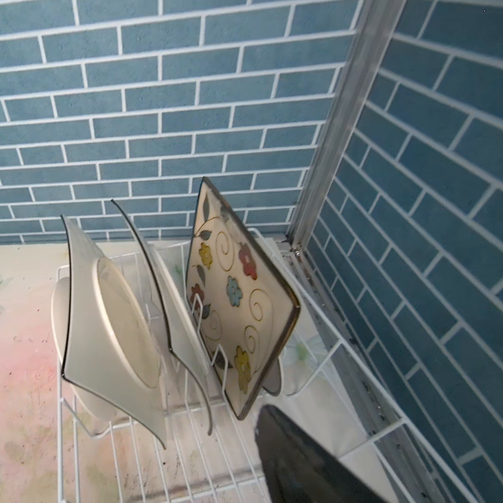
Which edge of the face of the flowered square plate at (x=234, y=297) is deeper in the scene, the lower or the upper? lower
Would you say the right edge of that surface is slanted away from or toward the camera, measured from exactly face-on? toward
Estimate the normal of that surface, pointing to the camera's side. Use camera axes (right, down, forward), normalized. [-0.87, 0.12, -0.47]
